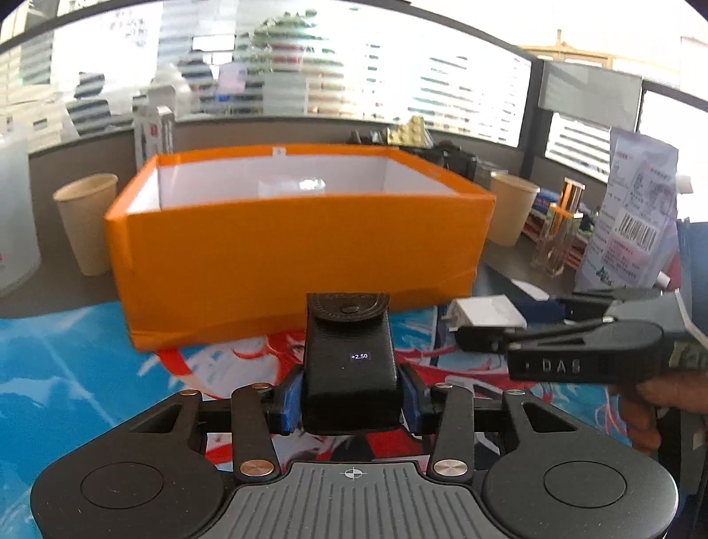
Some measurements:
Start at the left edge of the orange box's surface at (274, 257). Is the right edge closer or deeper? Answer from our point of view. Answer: Deeper
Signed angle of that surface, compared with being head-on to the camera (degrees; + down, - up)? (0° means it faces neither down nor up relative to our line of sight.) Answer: 26
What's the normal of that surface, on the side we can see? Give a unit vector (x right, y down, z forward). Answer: (0.37, 0.47, -0.80)
